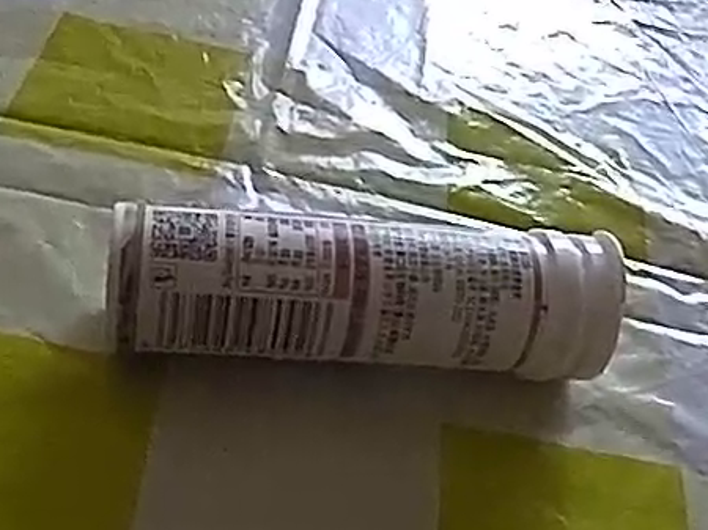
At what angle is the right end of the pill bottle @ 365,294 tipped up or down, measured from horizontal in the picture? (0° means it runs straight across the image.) down by 4 deg
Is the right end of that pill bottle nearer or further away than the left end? further away
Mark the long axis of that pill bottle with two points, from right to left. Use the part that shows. 621,313 and 110,279
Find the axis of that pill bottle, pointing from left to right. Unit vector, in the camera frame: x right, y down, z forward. x=0.97, y=0.07, z=0.21
